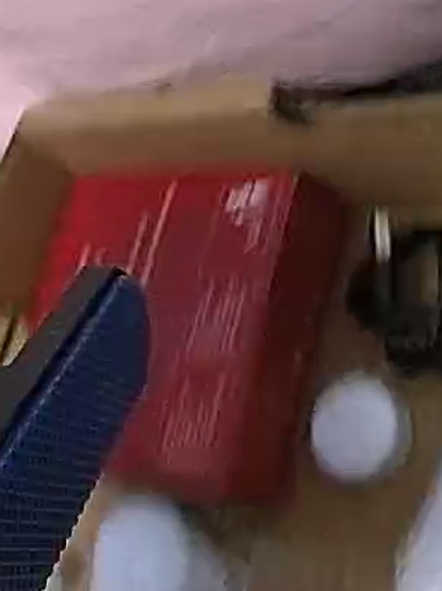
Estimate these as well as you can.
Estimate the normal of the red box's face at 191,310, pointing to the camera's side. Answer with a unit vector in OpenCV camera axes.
(-0.60, -0.35, -0.72)
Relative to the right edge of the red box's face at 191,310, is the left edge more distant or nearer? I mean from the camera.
more distant
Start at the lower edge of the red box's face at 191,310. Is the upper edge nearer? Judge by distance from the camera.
no
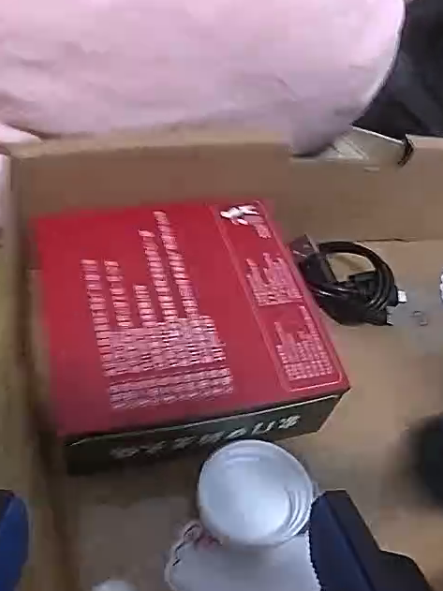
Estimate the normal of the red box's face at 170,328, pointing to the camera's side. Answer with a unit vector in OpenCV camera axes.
(0.18, -0.63, -0.75)
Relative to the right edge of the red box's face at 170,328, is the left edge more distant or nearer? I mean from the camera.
nearer
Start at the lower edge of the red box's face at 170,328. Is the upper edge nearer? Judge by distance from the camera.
no
